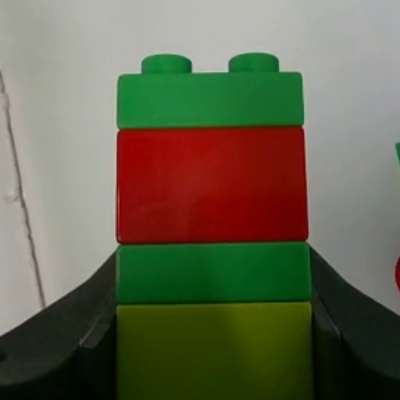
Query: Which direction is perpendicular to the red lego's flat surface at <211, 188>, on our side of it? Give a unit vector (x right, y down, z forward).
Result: (-0.03, -0.10, -0.99)
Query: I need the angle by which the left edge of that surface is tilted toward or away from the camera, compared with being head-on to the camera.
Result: Away by 1°.
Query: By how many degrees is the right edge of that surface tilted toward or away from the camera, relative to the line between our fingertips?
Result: 0°.
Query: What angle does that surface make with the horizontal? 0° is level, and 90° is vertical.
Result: 25°.
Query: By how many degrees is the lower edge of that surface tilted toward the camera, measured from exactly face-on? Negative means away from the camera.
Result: 7
